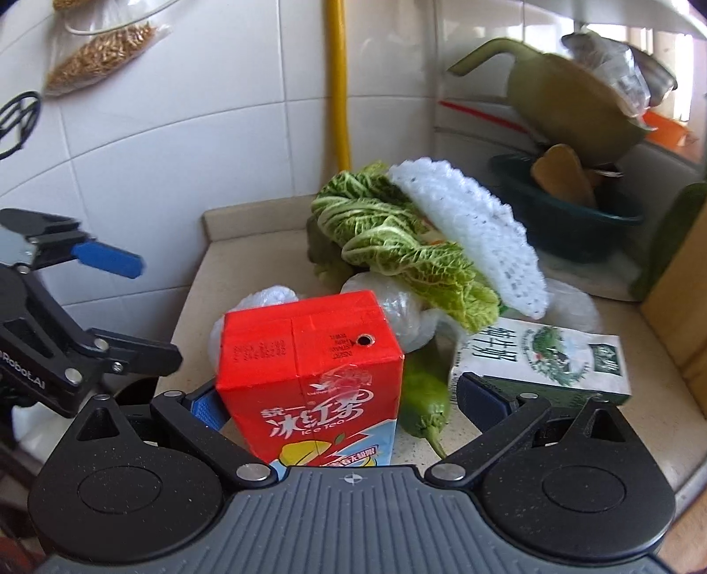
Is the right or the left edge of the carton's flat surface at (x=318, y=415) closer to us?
left
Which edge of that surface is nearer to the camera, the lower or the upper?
upper
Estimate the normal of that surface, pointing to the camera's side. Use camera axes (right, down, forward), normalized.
(0.24, 0.53, -0.81)
